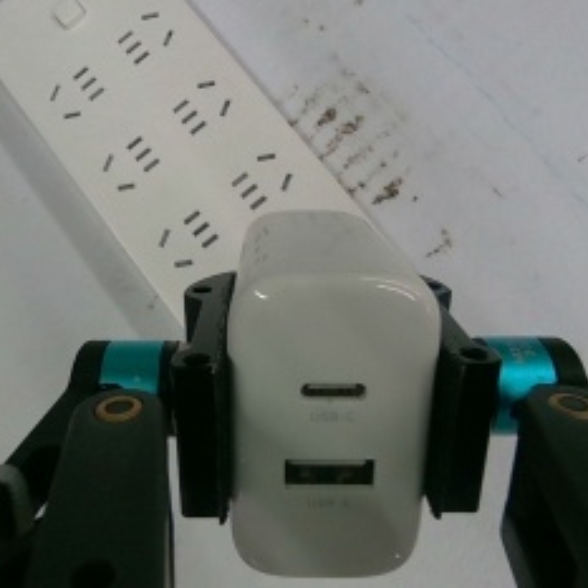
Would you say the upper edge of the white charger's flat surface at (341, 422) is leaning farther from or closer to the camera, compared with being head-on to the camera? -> Closer to the camera
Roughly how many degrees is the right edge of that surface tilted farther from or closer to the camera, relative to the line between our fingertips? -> Closer to the camera by 1 degree
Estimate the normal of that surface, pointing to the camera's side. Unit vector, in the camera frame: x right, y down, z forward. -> x=0.06, y=0.29, z=-0.95
